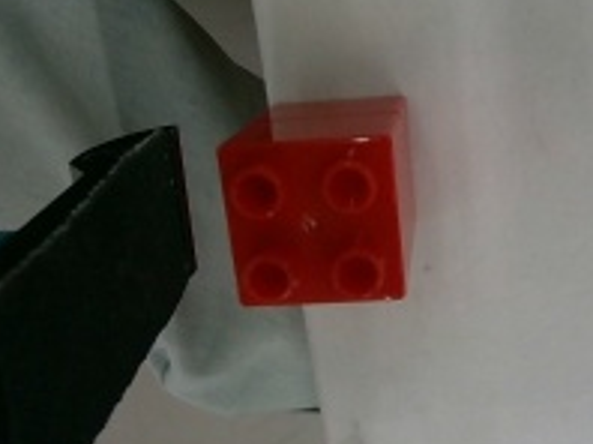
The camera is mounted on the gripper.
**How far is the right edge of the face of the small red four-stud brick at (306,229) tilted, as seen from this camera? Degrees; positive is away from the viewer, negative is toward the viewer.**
-11

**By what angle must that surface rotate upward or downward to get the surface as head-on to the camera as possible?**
Turn it 20 degrees up.

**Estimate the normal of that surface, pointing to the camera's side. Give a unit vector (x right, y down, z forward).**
x=-0.20, y=0.33, z=-0.92

